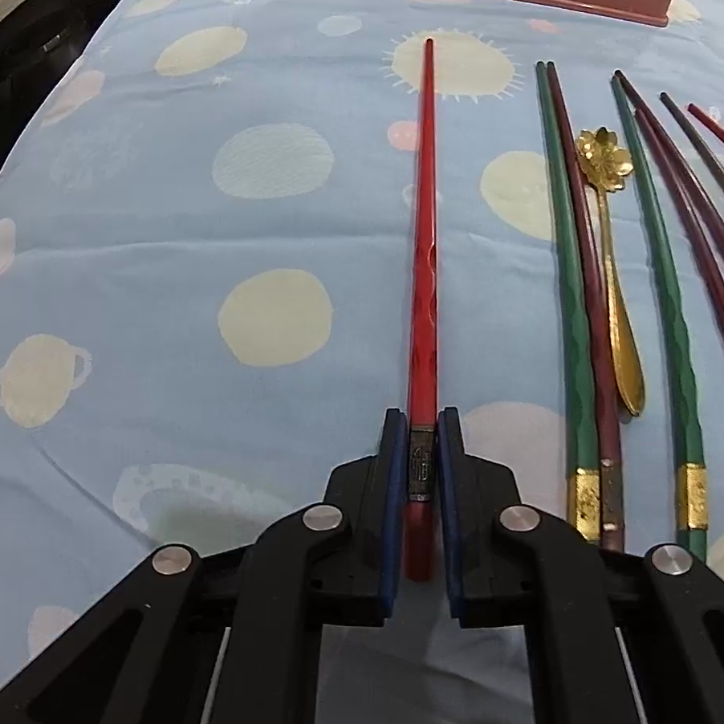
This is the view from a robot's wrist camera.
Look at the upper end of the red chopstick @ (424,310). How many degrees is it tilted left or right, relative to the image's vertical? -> 1° right
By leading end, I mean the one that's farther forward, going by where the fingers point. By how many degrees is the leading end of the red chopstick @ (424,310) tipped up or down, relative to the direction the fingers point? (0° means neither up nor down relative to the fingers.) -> 40° up
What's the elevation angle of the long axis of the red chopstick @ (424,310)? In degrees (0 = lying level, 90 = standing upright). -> 2°
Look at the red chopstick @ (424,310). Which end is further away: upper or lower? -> Upper
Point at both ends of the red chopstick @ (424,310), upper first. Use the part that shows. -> (427,39) and (420,580)
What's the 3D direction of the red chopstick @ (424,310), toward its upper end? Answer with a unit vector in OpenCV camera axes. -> (0.08, -0.89, 0.44)
